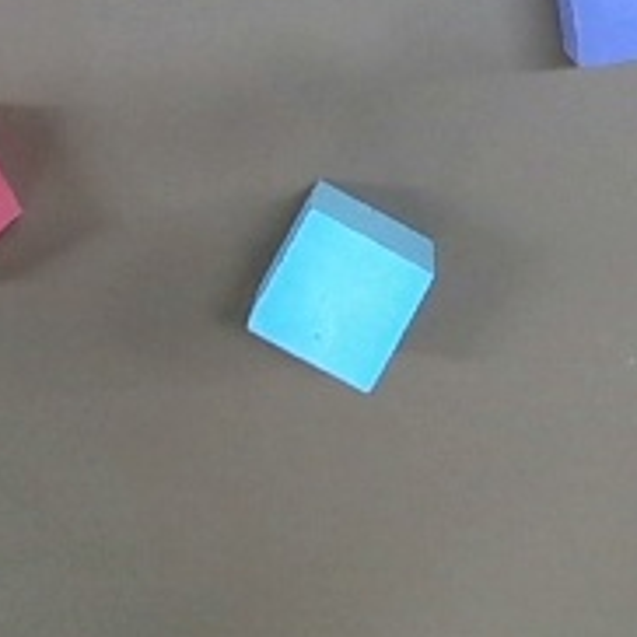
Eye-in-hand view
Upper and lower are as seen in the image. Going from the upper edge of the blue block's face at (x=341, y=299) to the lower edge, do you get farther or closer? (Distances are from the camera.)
farther

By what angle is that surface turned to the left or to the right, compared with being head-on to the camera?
to the left by 4°

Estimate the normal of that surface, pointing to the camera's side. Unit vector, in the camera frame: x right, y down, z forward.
(-0.08, 0.29, -0.95)

